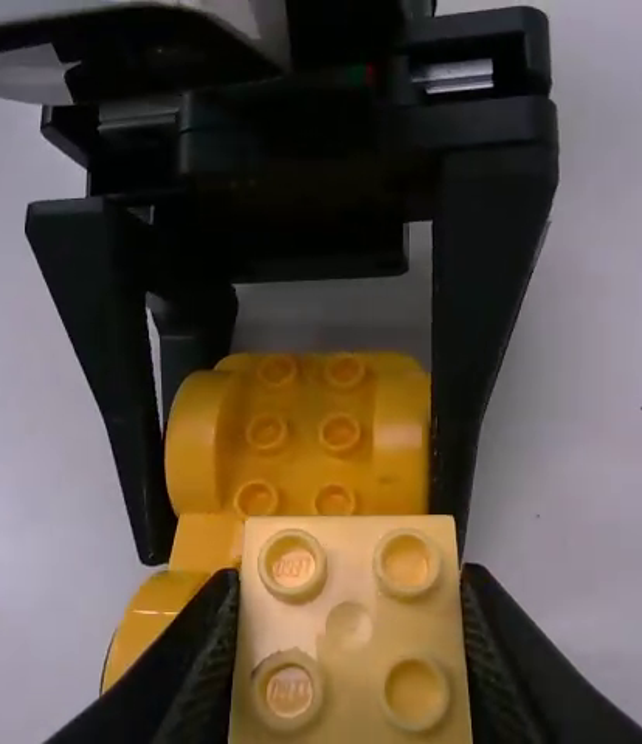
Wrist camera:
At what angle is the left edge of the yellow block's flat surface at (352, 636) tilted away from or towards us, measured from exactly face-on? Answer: Away by 2 degrees.
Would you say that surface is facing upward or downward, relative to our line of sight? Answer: Up.
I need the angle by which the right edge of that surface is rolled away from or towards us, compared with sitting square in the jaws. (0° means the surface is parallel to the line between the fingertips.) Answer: Towards by 2 degrees.
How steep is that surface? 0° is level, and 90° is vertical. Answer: 6 degrees.
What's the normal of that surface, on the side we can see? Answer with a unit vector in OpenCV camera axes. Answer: (-0.08, -0.54, -0.84)
